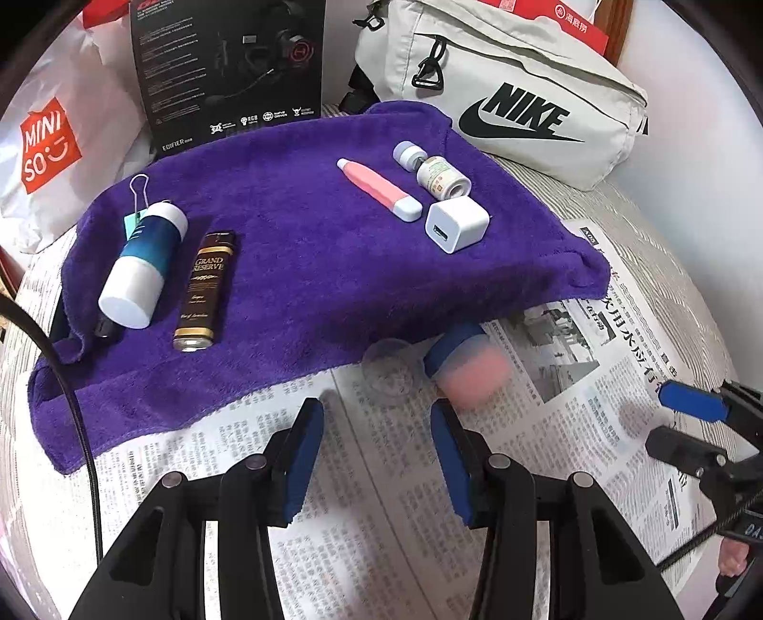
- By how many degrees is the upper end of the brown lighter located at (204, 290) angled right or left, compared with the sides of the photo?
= Right by 13 deg
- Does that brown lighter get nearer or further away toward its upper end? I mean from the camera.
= Further away
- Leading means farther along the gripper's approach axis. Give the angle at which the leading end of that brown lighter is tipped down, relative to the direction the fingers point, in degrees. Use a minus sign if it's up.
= -47
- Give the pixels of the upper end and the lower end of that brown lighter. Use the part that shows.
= (222, 228) and (192, 354)
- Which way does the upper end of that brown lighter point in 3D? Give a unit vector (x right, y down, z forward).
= x=-0.13, y=-0.84, z=0.53
